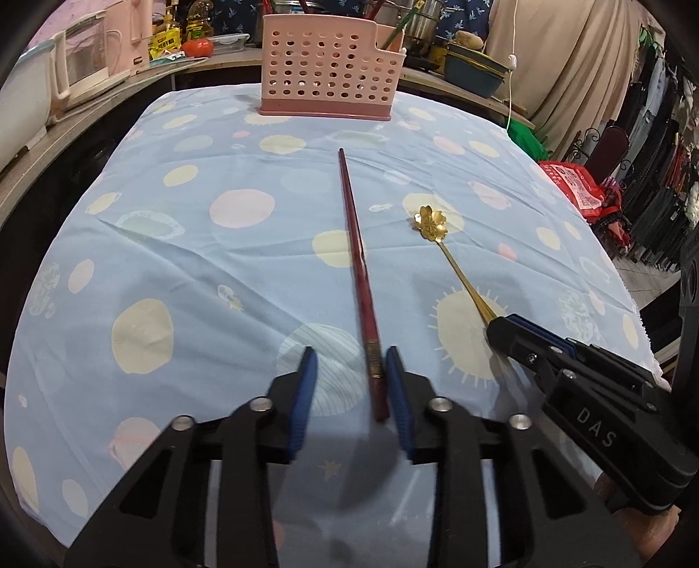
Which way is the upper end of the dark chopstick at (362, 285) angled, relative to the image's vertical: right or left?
Left
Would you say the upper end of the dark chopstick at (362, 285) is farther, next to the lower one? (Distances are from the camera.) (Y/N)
Y
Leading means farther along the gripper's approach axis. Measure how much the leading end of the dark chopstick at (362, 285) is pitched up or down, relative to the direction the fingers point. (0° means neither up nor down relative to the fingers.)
Up by 40 degrees
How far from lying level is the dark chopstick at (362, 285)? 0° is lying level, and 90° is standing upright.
1 degree
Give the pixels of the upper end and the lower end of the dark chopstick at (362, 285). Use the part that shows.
(340, 148) and (382, 421)
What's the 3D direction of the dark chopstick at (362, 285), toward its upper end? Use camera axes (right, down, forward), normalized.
x=-0.10, y=-0.82, z=0.57
